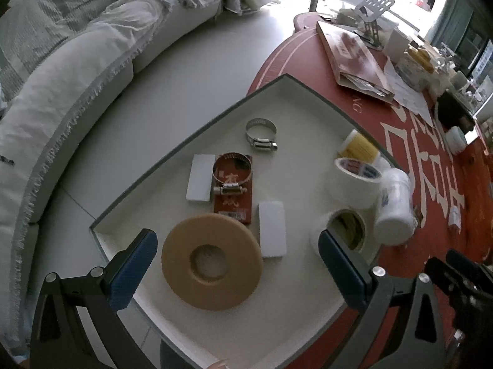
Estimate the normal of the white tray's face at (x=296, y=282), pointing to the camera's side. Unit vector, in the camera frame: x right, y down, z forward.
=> [0.05, -0.35, -0.93]
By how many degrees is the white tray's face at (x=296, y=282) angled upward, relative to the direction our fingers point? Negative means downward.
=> 39
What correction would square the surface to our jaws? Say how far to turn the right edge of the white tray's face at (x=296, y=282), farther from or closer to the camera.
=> turn it farther from the camera by 1 degree
